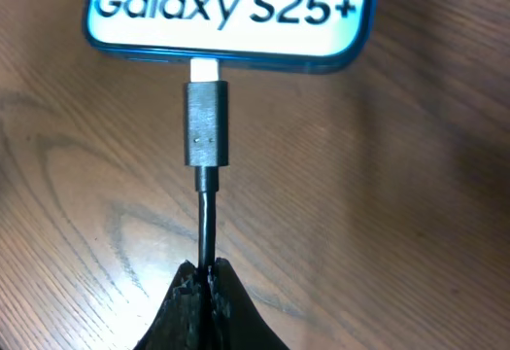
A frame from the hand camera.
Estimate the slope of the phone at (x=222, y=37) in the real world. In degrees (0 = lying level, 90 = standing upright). 11 degrees
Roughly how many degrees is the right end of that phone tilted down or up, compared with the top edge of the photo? 3 degrees down
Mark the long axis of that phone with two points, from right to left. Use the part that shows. (x=366, y=46) and (x=84, y=31)
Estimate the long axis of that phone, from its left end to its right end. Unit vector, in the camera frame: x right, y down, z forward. x=0.99, y=0.08, z=0.11
